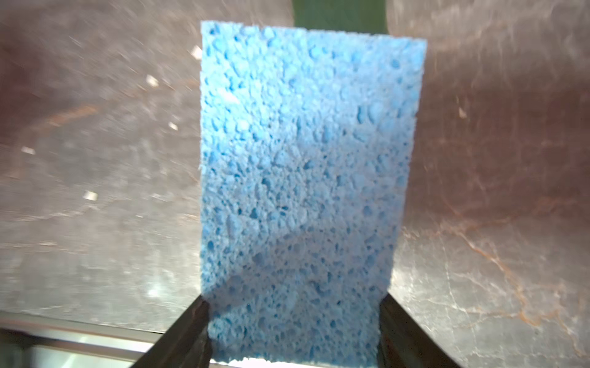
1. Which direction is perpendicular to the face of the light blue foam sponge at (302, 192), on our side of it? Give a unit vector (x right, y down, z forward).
[0.02, 0.13, -0.99]
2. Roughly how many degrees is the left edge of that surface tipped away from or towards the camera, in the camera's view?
3 degrees towards.
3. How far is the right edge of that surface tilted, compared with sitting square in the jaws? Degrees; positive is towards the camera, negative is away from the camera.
1
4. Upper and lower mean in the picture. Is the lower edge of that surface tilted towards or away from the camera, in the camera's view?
Away.
